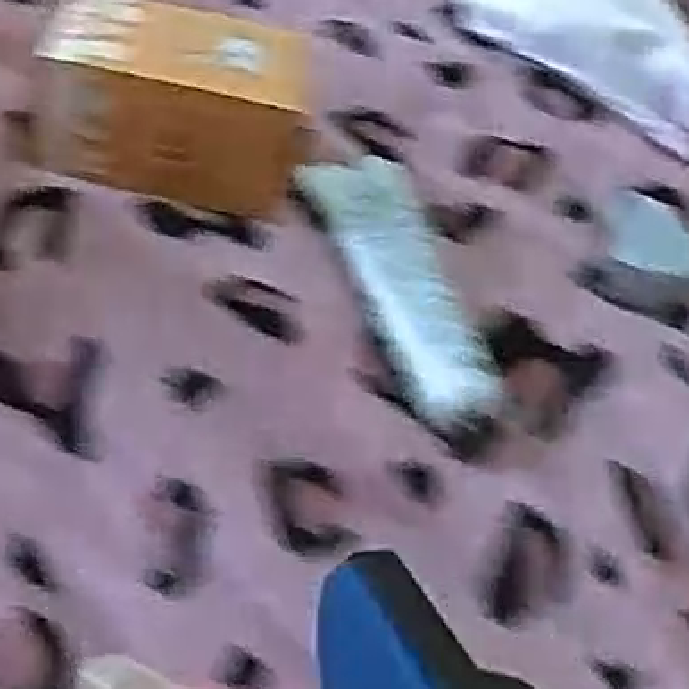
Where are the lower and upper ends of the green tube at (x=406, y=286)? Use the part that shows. (x=467, y=428) and (x=341, y=146)
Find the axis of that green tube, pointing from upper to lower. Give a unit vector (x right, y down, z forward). [0.31, 0.79, -0.53]
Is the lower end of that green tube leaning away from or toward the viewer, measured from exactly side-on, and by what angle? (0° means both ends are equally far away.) toward the viewer by 34°
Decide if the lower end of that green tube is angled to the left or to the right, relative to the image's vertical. to the right
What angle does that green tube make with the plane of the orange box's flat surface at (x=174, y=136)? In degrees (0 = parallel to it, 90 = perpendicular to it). 65°
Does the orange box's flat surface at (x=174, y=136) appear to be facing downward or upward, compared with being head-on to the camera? downward
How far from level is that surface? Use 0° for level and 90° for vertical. 77°
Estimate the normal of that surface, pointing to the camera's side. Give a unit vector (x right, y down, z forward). [-0.04, 0.67, -0.74]
